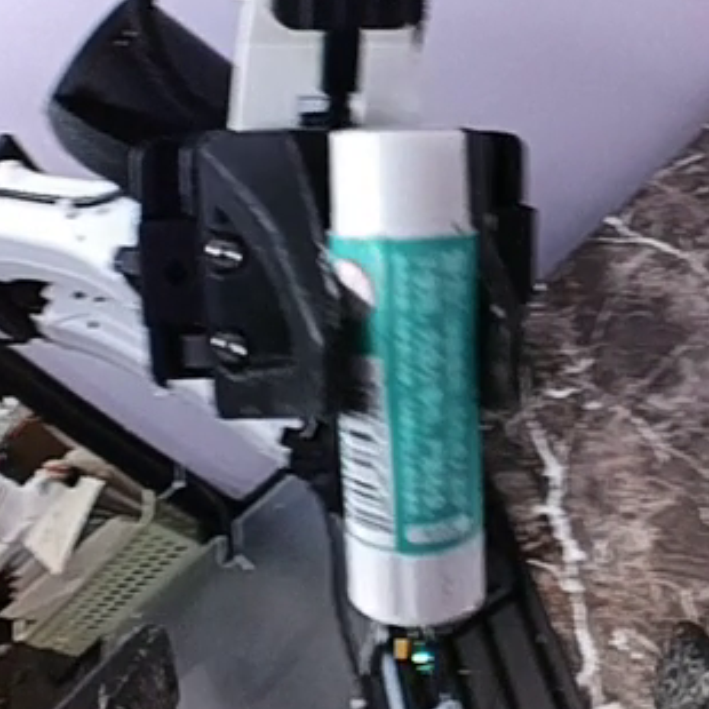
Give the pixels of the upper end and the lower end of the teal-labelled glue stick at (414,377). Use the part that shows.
(410,127) and (418,626)

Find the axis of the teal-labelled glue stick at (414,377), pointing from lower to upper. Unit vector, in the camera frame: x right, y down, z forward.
(-0.03, -0.98, -0.21)

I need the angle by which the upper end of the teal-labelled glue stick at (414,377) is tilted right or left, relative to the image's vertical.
1 degree left

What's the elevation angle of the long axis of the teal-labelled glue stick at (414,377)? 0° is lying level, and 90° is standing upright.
41 degrees

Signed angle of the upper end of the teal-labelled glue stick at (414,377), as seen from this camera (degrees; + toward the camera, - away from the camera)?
16

